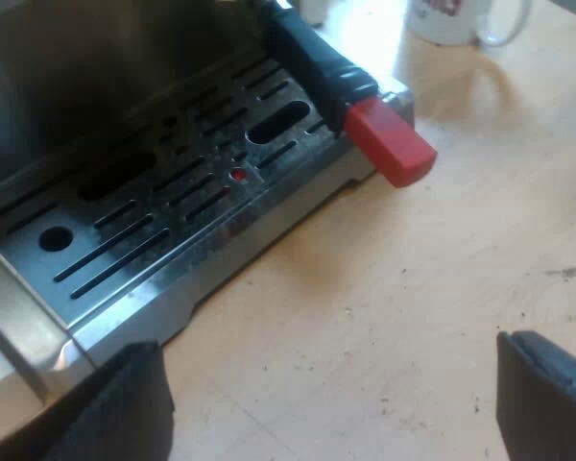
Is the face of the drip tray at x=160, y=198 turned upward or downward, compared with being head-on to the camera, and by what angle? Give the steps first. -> Normal (right, down, forward): x=0.05, y=-0.59, z=-0.81
Result: 39° up
